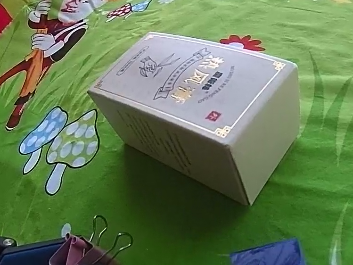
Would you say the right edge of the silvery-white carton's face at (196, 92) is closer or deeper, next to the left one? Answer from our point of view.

closer

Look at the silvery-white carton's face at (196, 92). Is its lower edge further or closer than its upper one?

closer

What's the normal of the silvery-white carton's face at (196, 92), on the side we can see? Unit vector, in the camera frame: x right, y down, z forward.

x=-0.36, y=-0.58, z=-0.73

